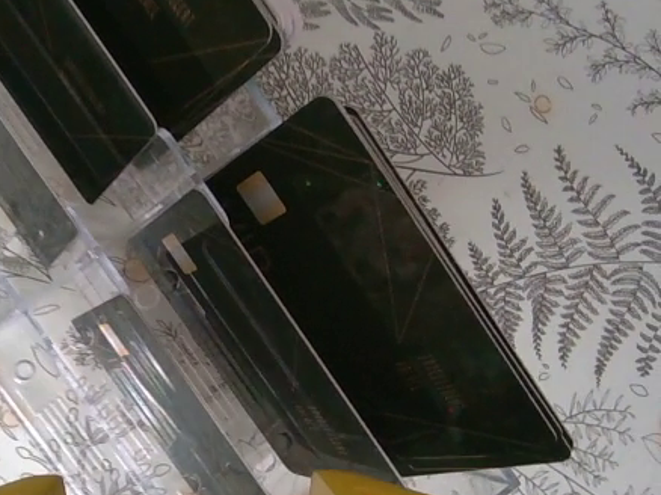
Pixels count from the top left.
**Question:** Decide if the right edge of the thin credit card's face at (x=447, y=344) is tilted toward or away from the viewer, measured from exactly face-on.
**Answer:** Toward the viewer.

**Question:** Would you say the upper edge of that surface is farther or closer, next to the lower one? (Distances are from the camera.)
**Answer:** Closer.

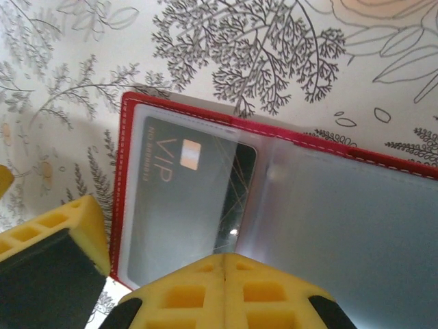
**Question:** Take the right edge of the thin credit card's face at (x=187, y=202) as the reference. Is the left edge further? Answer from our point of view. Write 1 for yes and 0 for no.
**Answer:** 1

